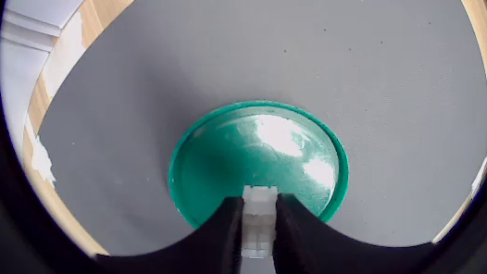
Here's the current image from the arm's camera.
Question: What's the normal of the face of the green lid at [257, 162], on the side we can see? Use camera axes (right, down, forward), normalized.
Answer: (-0.02, 0.19, -0.98)

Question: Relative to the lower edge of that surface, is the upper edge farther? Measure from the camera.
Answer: No.

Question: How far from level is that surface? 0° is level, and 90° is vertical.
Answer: 1°.

